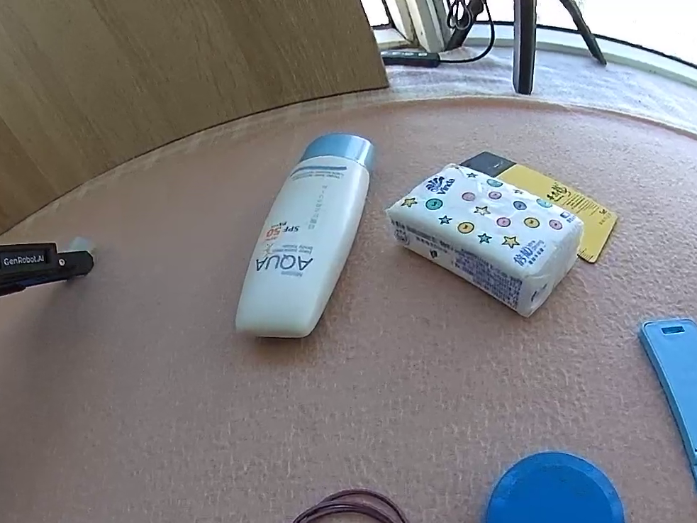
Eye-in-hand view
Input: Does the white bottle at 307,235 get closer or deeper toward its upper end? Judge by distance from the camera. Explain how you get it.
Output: Ends: upper 349,132; lower 267,340
Axis, lower to upper (right, down, forward): [0.24, -0.77, 0.59]
Result: deeper
